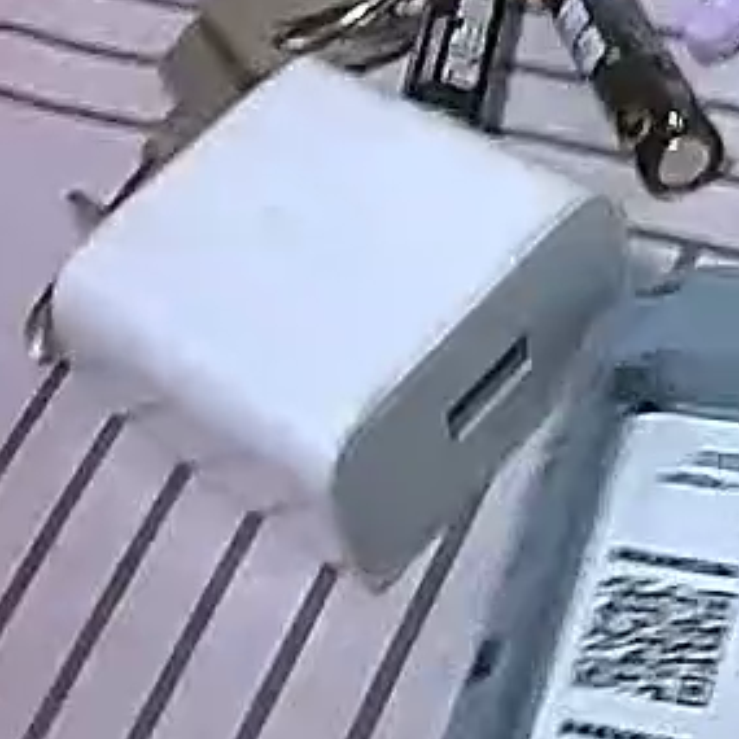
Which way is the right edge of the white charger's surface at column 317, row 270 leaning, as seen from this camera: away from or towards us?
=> towards
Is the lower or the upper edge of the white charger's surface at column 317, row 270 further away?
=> upper
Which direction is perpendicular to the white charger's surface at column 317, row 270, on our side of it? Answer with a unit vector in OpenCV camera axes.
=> x=-0.20, y=-0.59, z=-0.78
